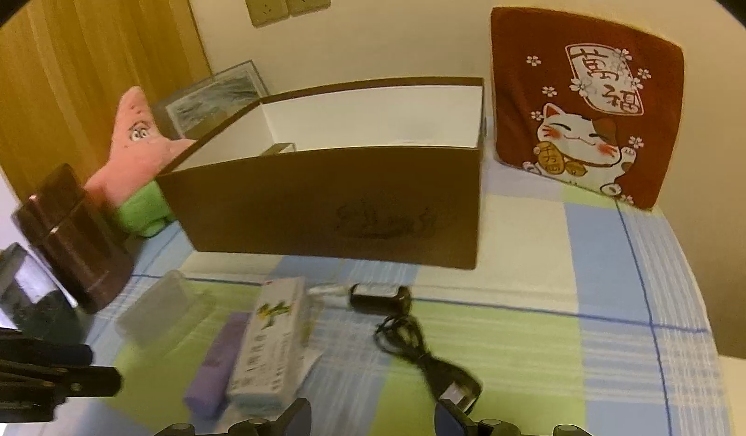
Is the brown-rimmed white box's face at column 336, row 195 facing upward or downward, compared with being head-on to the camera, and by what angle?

37 degrees down

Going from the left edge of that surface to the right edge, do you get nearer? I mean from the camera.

Yep

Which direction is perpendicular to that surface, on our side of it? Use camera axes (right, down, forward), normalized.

(-0.27, 0.61, -0.75)

